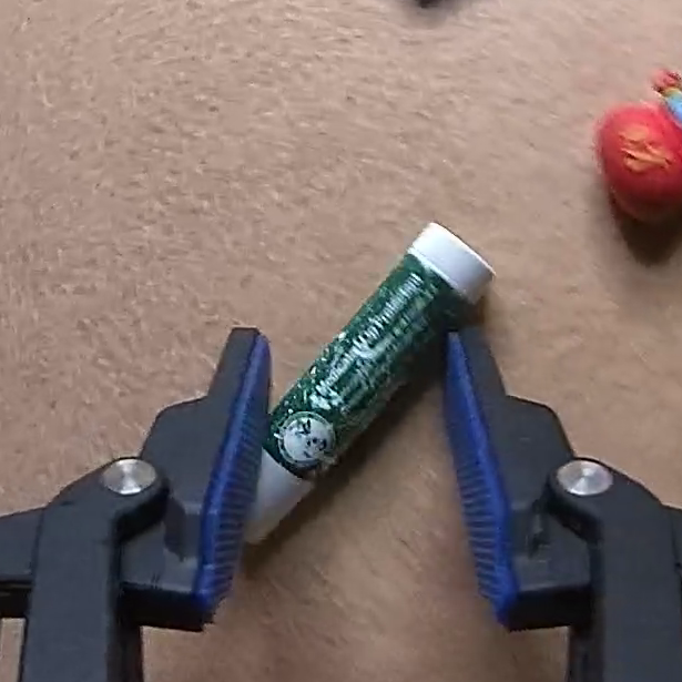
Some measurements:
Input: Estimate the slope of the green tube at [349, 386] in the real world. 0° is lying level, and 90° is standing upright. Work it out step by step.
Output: Ends: lower [236, 529]; upper [458, 238]
Axis, upper to lower (right, down, forward): x=-0.59, y=0.80, z=0.11
Up: x=-0.29, y=-0.06, z=-0.95
Result: 1 degree.
